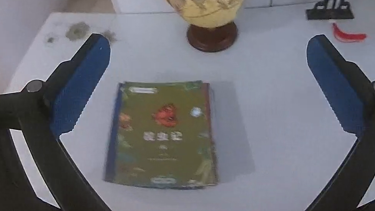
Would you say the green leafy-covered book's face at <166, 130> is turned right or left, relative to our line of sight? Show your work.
Normal (right, down, forward): (-0.11, -0.45, -0.88)
Result: left
